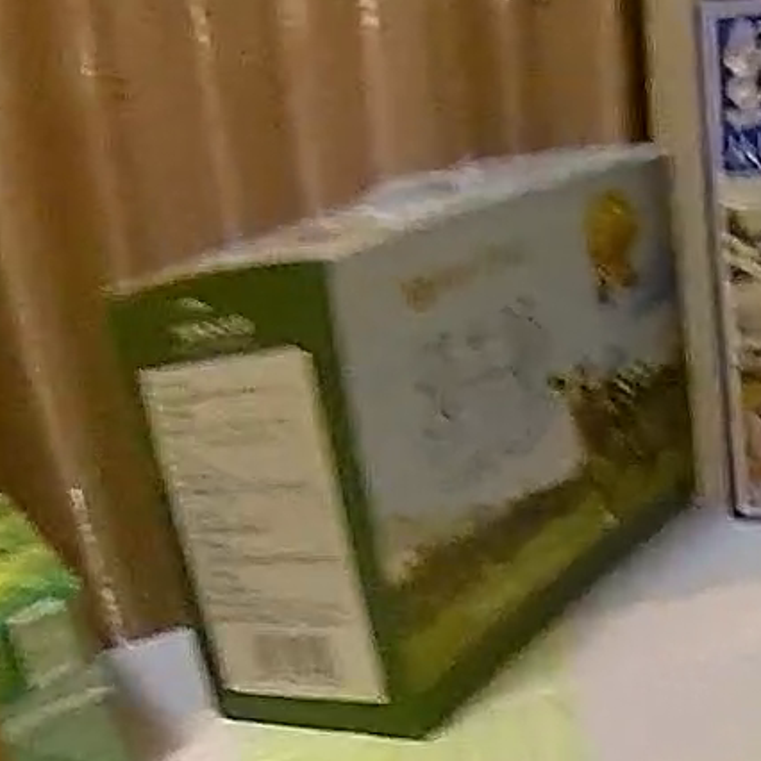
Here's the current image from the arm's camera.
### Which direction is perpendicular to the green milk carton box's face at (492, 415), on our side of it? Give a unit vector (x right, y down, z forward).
[0.77, -0.03, -0.63]

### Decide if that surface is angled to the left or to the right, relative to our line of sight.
to the right

